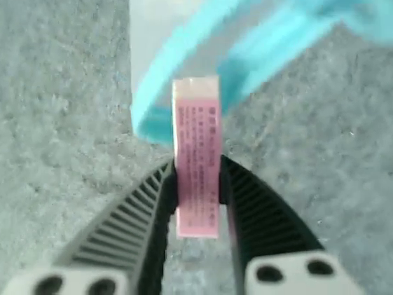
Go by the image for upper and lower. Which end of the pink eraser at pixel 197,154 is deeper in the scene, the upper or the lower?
Lower

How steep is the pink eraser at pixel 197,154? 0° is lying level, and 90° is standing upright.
11°

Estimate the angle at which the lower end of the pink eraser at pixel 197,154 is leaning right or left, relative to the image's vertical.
1° left

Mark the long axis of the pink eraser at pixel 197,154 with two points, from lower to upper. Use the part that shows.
196,237 and 198,75

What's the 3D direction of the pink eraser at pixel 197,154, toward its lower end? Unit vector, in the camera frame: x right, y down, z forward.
(-0.01, 0.92, 0.38)

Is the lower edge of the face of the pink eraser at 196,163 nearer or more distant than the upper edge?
More distant

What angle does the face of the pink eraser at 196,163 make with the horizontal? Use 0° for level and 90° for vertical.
17°

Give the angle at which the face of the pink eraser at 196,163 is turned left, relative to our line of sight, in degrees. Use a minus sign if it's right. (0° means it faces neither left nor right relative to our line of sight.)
5

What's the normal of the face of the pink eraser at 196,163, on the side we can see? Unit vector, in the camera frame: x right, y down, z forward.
(-0.07, 0.38, -0.92)

